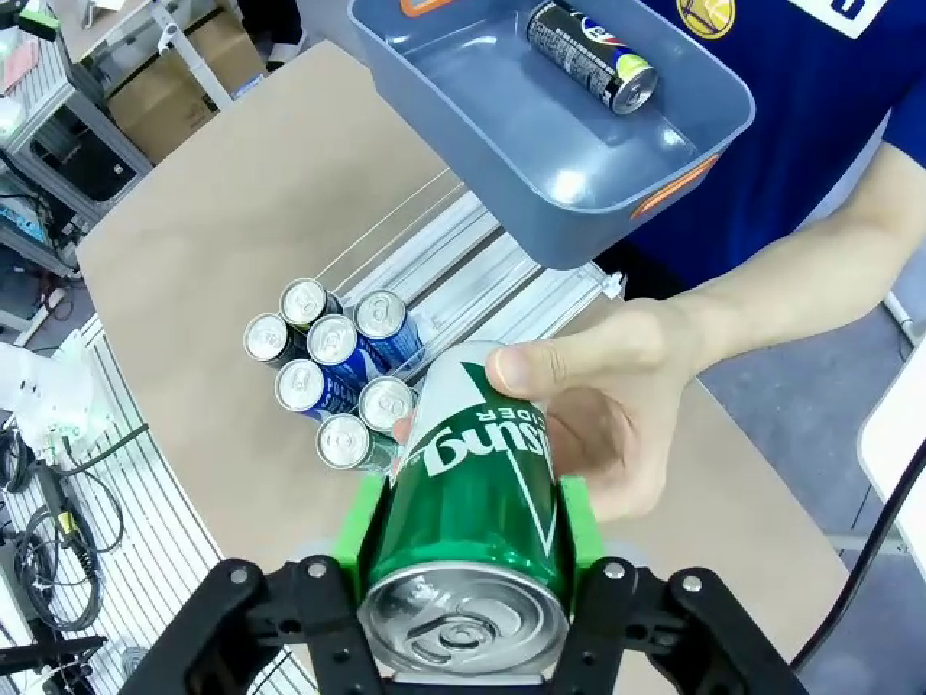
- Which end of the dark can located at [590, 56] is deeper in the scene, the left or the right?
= The left end.
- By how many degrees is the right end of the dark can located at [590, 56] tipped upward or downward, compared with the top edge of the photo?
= 37° downward.
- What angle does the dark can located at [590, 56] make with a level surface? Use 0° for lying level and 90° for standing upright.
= 1°.
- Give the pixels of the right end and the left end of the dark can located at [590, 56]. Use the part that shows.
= [646, 100] and [532, 14]
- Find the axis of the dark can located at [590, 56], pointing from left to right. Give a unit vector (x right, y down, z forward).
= x=0.59, y=0.76, z=-0.27
